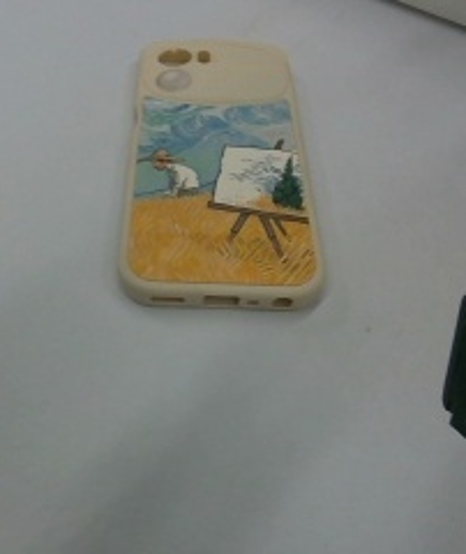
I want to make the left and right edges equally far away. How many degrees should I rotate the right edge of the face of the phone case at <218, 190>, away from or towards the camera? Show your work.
Normal (right, down, forward): (0.13, -0.57, -0.81)
Result: Turn it towards the camera by 8 degrees
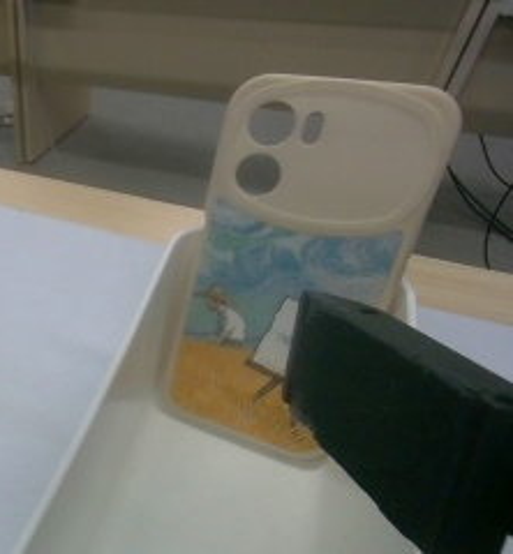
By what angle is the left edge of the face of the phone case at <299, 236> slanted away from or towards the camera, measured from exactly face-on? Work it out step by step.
Normal (right, down, forward): (-0.12, 0.28, -0.95)
Result: Away from the camera by 3 degrees
